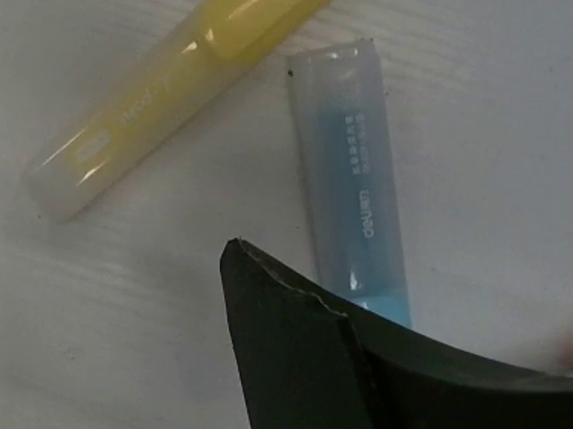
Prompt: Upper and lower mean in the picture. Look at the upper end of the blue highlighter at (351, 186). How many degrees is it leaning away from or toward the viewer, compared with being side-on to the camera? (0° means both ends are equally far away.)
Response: Toward by 8°.

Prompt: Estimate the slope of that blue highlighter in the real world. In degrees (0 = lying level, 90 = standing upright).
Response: 5°.

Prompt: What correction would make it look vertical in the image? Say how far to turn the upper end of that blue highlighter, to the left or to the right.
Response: Turn it right by 9°.

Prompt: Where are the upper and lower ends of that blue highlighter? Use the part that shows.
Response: (328, 47) and (374, 328)

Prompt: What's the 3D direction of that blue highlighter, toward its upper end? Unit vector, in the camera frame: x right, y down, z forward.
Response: (-0.15, -0.98, -0.15)

